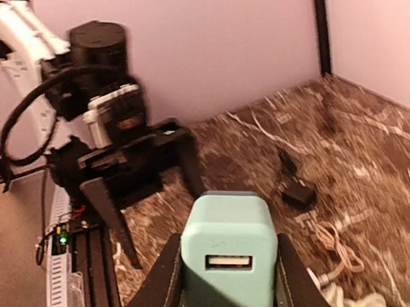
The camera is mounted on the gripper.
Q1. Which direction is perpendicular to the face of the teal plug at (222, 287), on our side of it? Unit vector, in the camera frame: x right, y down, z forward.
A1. [-0.07, 0.20, -0.98]

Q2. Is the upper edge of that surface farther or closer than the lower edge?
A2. Closer.

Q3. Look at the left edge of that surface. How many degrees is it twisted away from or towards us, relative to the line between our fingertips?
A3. 0 degrees.

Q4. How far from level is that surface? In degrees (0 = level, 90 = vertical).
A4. 66 degrees.

